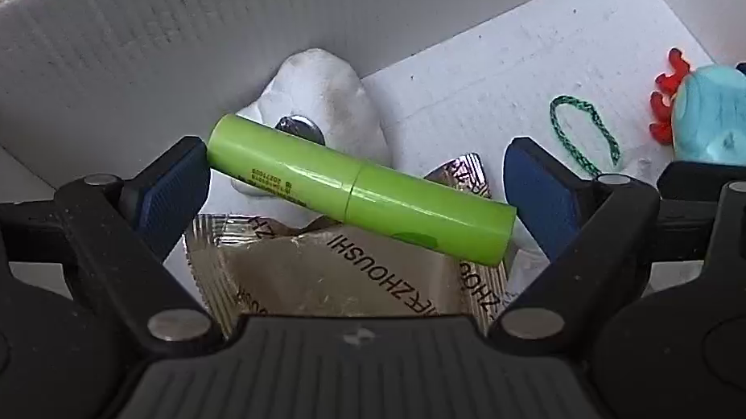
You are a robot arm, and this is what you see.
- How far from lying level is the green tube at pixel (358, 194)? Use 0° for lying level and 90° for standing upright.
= 0°
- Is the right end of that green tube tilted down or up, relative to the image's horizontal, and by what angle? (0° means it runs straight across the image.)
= 20° down
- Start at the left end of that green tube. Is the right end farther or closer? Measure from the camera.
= closer
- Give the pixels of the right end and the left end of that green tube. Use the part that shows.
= (509, 243) and (209, 136)
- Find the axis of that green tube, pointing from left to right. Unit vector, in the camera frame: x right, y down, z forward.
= x=0.94, y=0.34, z=-0.11
